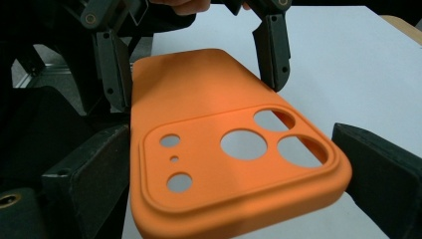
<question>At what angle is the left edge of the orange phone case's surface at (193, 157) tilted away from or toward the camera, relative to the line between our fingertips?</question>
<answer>3° away from the camera</answer>
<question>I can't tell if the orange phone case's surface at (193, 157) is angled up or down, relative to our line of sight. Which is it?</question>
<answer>up</answer>
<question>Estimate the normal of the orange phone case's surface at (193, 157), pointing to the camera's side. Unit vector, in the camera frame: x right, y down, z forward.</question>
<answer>x=-0.04, y=-0.81, z=-0.58</answer>
